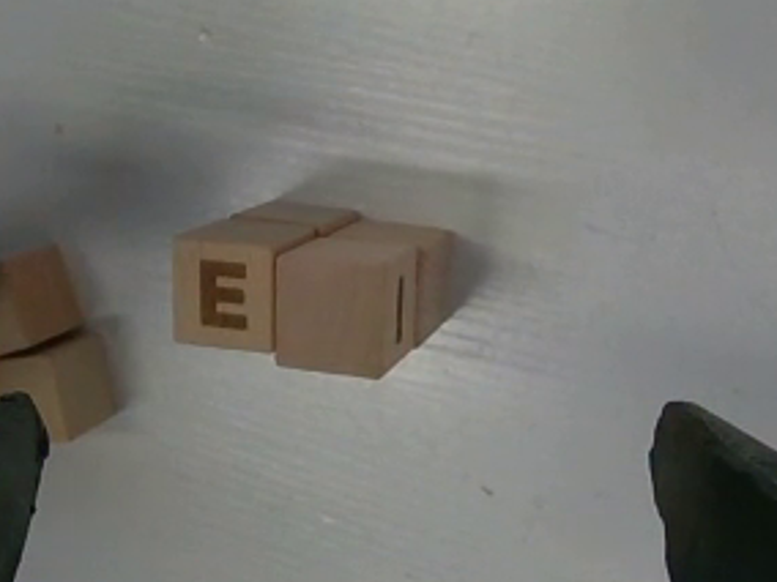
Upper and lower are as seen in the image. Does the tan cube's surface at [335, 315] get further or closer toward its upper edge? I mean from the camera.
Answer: closer
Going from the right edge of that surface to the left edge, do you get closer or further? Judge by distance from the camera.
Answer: further
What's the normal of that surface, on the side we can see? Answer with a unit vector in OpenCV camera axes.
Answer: x=-0.29, y=0.19, z=-0.94
